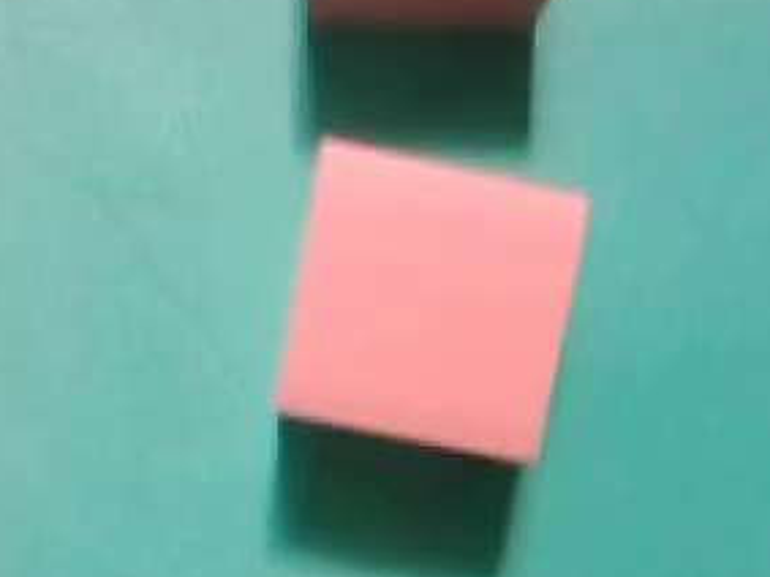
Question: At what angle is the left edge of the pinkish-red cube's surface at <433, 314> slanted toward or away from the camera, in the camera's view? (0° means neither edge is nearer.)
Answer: Toward by 4 degrees

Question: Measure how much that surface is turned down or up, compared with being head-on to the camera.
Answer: 0 degrees

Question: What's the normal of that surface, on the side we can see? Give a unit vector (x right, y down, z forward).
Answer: [0.04, -0.02, -1.00]

